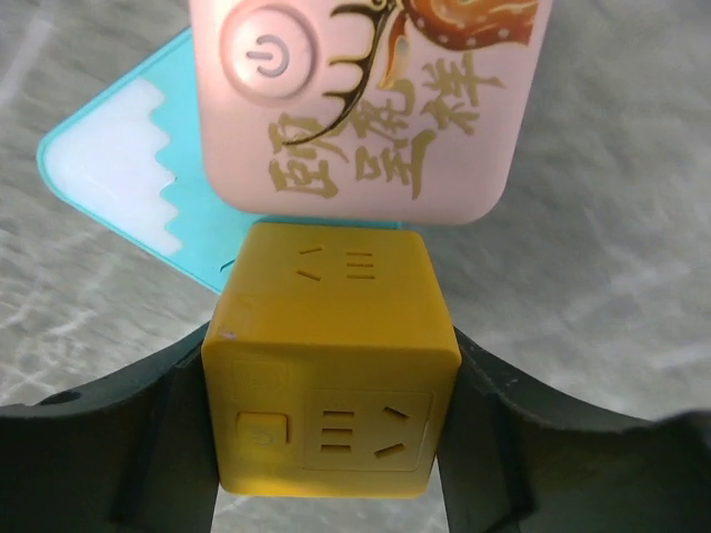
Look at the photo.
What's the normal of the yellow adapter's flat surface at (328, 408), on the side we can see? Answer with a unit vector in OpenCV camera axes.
(0.03, 0.43, -0.90)
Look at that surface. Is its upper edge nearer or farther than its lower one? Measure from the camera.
nearer
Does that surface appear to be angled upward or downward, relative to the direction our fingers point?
upward
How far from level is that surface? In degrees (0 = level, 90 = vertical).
10 degrees
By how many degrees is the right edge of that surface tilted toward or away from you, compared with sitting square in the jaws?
2 degrees away from me
